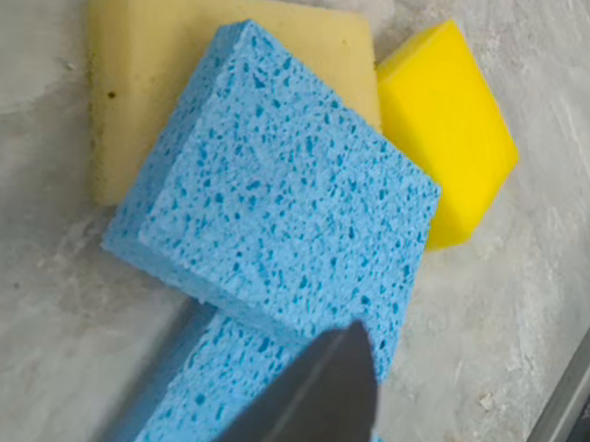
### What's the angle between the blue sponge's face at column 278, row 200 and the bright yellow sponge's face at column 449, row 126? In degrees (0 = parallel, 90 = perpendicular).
8 deg

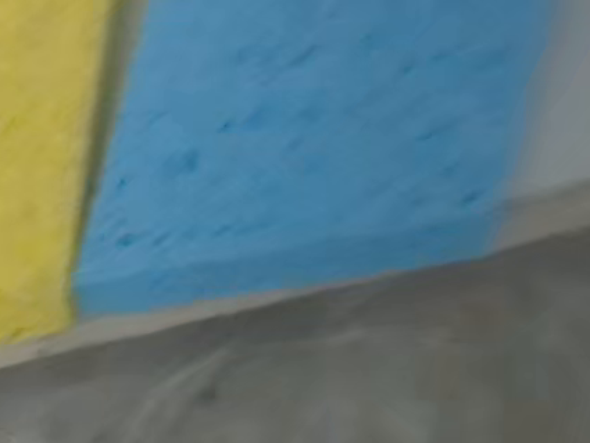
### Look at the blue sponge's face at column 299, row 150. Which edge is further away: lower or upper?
the upper edge

